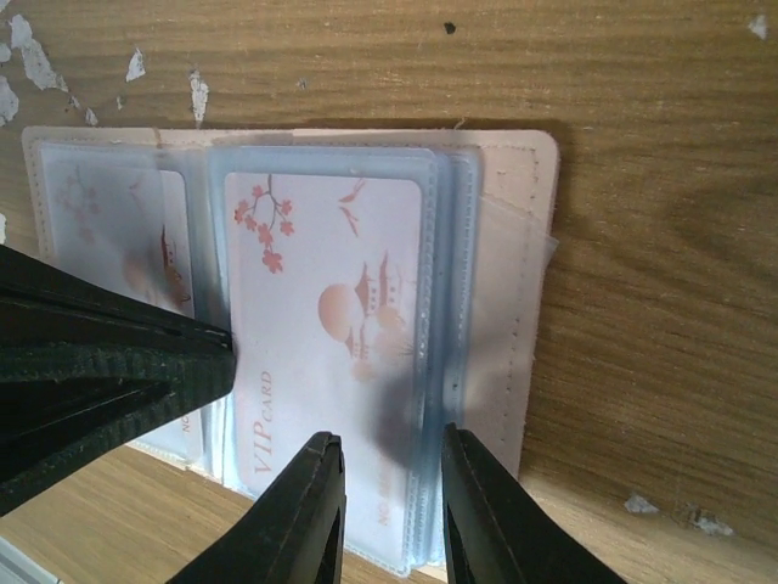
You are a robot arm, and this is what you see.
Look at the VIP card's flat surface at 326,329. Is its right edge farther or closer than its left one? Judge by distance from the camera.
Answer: closer
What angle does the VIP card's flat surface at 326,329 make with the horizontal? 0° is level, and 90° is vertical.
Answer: 3°
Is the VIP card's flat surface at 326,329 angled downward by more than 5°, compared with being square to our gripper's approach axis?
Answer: no
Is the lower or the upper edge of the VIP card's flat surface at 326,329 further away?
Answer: lower
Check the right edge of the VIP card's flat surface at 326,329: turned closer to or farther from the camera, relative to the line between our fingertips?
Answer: closer
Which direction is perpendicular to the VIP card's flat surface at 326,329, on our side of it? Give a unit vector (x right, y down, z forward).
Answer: x=-0.48, y=0.20, z=-0.85
